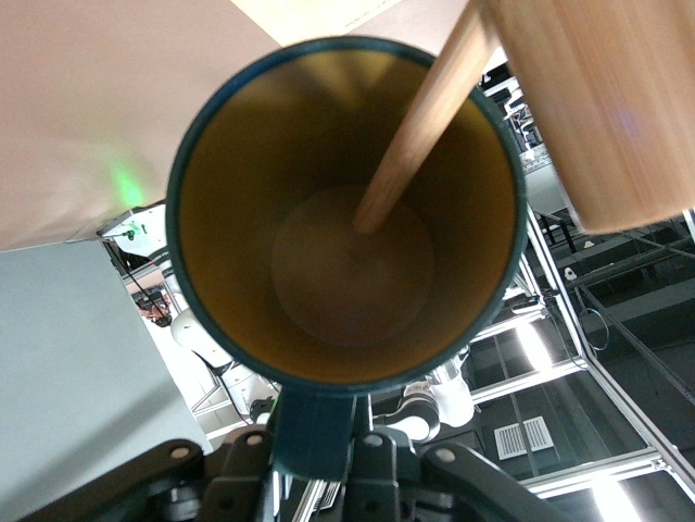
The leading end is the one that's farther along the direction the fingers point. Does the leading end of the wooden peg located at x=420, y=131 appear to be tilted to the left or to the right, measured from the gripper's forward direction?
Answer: to the left
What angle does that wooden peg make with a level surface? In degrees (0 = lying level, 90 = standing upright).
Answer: 17°
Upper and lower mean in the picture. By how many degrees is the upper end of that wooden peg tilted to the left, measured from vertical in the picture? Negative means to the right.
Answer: -31
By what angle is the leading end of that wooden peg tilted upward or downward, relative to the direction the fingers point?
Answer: 25° downward
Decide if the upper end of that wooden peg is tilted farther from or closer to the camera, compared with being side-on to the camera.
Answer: closer to the camera
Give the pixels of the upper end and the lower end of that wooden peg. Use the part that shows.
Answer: x=492, y=9 and x=361, y=232
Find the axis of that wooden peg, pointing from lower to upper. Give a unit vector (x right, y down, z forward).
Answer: (0.21, -0.35, -0.91)
